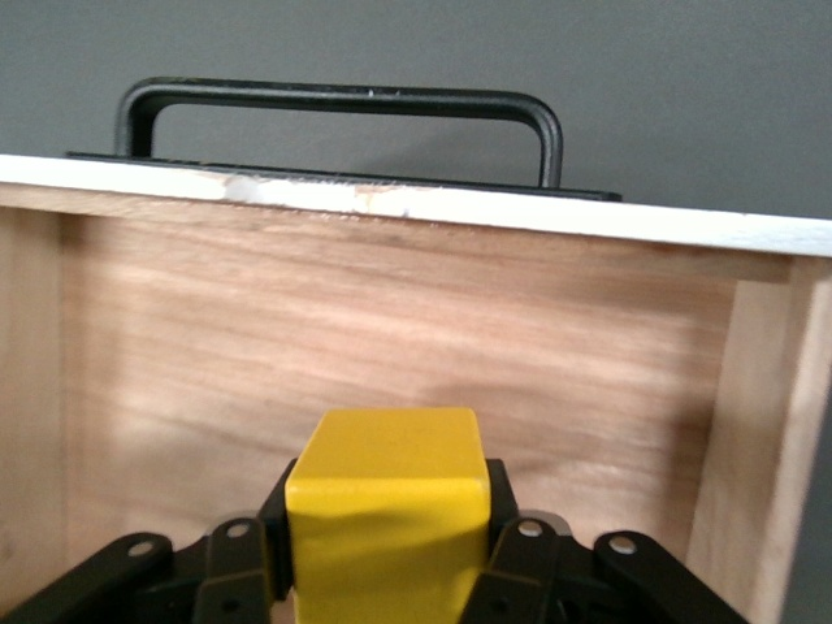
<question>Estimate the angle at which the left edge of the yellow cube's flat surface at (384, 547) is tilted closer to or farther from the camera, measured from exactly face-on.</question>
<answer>4° farther.</answer>
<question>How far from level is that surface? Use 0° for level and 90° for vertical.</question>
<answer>10°.</answer>
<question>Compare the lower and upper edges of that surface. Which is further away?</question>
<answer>Lower.</answer>
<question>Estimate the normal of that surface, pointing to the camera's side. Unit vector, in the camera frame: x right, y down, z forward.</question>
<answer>[0.00, 0.21, -0.98]</answer>
